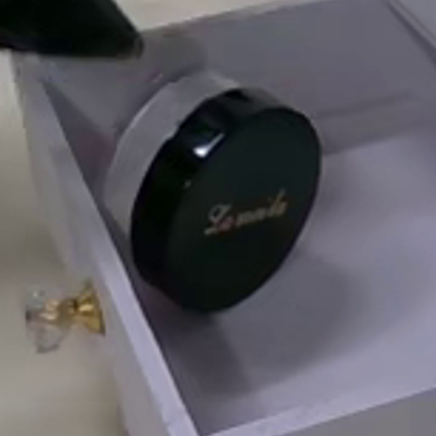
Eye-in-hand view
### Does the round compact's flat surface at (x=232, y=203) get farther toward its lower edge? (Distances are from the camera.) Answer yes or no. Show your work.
Normal (right, down, forward): [0.69, 0.45, -0.57]
Result: Yes.

